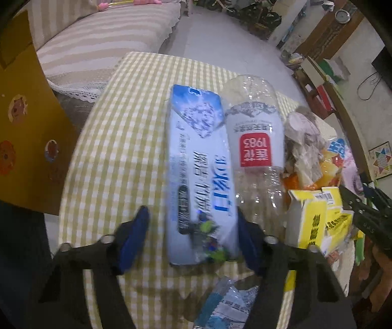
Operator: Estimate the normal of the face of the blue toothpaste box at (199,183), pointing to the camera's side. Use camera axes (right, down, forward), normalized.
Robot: (0.28, -0.36, -0.89)
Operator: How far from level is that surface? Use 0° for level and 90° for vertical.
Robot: 1°
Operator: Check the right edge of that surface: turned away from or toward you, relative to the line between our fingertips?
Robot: Away from me
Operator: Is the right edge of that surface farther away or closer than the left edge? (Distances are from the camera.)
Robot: Farther away
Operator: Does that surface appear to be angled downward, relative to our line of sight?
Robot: No
